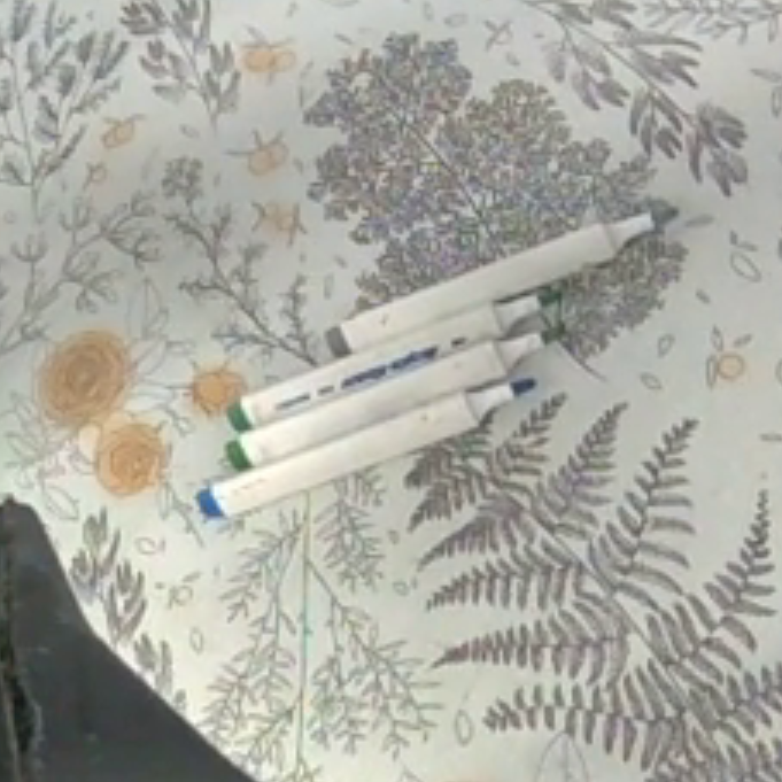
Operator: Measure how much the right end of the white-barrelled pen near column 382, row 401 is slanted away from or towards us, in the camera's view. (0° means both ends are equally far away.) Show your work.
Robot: Ends: right column 543, row 341; left column 230, row 458
Axis, left to right (right, down, forward): x=0.92, y=-0.36, z=-0.15
Result: 9° towards
